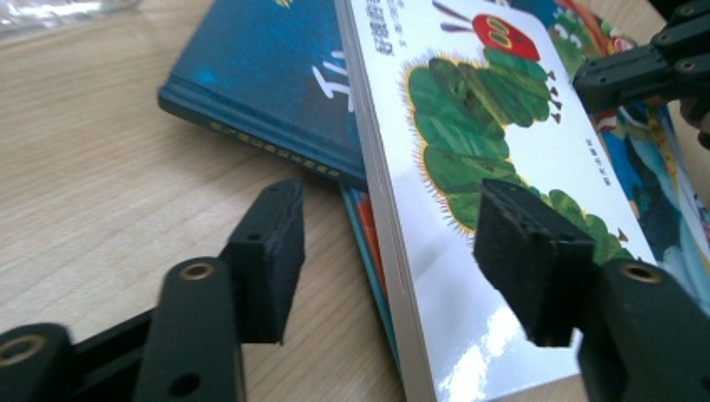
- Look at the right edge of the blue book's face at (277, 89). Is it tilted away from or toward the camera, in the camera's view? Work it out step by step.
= Normal (right, down, forward): x=0.37, y=-0.35, z=-0.86
Result: Away
